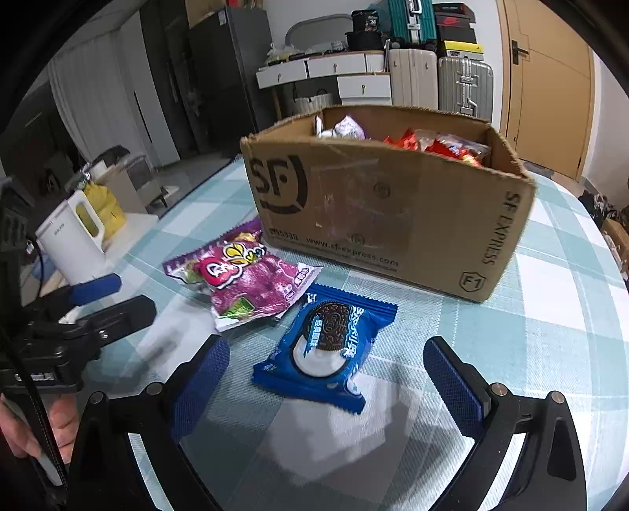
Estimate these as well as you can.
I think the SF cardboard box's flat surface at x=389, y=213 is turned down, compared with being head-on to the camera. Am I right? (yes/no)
yes
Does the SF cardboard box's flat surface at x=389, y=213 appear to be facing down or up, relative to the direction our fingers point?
down
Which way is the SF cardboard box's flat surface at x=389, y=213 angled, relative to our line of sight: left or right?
left
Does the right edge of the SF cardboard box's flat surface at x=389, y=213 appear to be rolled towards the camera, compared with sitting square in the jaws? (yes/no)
yes
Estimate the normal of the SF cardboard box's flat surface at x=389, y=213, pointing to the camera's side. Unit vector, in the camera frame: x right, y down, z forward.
x=-0.49, y=0.64, z=-0.59
